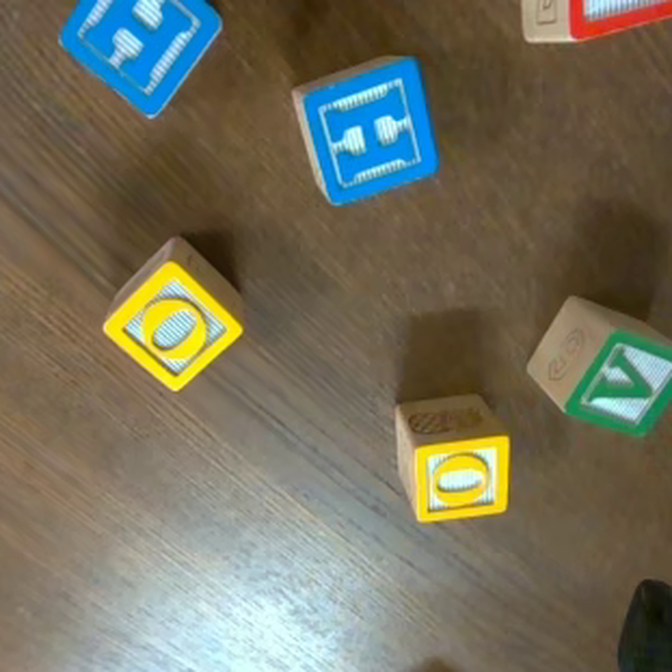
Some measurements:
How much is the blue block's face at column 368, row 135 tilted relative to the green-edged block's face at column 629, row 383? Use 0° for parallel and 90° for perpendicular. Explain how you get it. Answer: Normal (right, down, forward): (0.13, 0.35, -0.93)
Other normal: (0.13, 0.37, -0.92)
Result: 1°
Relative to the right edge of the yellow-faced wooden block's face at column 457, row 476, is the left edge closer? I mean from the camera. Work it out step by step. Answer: Normal (right, down, forward): (0.15, 0.38, -0.91)
Result: Yes
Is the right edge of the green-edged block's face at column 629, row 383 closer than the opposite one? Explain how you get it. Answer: Normal (right, down, forward): (0.13, 0.37, -0.92)
Result: No
